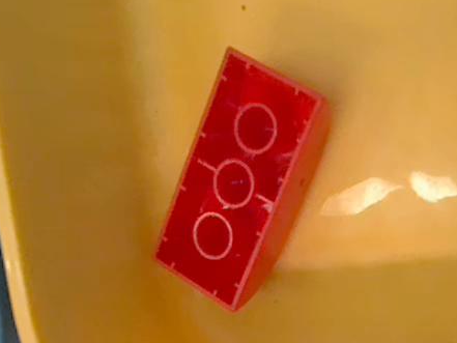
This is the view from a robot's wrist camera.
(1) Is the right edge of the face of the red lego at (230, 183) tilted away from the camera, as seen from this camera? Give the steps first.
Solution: Normal (right, down, forward): (-0.36, 0.02, -0.93)
Result: nope
